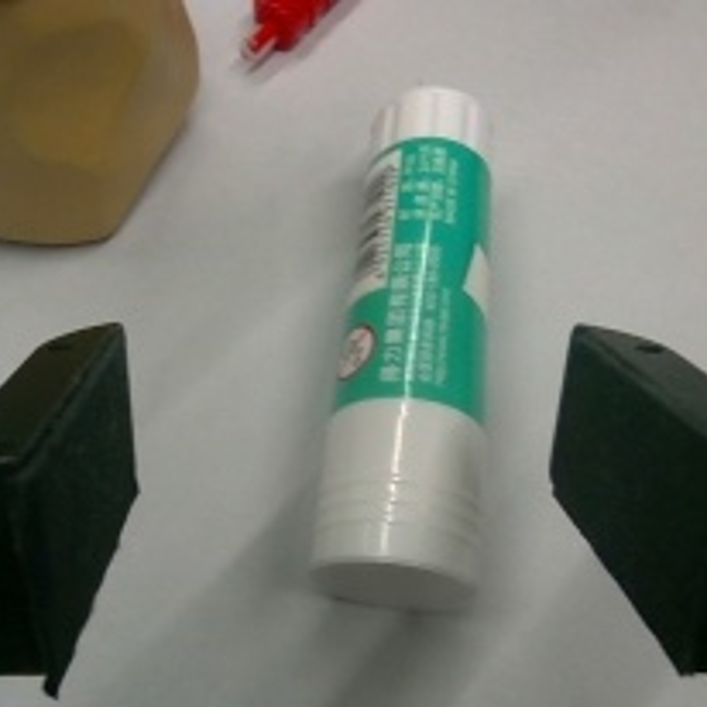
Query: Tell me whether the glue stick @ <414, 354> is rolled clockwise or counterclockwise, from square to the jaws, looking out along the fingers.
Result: CW
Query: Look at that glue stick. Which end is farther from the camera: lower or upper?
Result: Upper
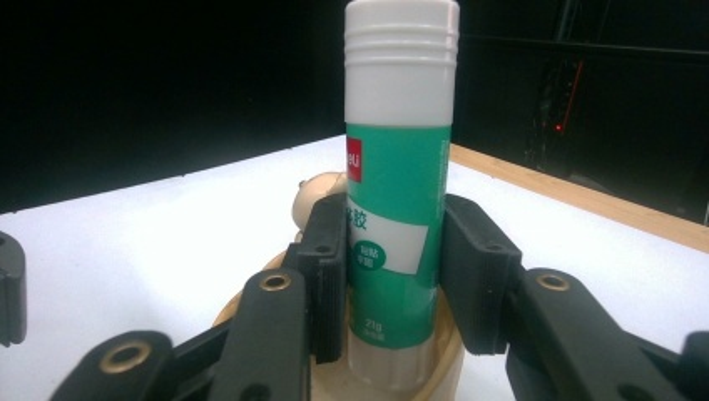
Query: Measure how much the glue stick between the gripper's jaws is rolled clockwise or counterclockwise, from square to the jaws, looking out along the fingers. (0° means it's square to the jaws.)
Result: CW by 2 degrees
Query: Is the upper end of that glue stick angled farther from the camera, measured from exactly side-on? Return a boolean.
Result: False
